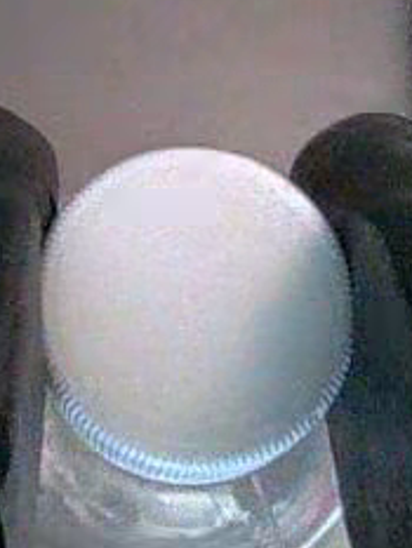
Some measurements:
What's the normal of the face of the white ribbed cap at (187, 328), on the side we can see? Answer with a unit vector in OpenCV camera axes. (0.12, -0.05, -0.99)
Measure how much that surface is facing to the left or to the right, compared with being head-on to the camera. 6 degrees to the right
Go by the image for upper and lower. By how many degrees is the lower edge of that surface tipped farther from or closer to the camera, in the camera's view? 0 degrees
